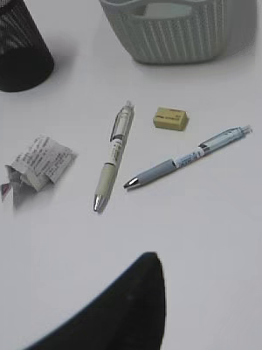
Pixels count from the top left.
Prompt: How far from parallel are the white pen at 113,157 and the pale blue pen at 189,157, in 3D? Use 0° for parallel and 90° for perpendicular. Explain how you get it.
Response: Ends: lower 97,212; upper 129,101
Axis, upper to lower (right, down, forward): [-0.20, 0.80, -0.57]
Other ends: right 250,126; left 125,189
Other axis, left to right: [0.89, -0.46, 0.05]
Result: 55°

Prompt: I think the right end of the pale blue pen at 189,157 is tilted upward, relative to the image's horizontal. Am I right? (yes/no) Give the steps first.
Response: Ends: right 250,126; left 125,189
Result: yes

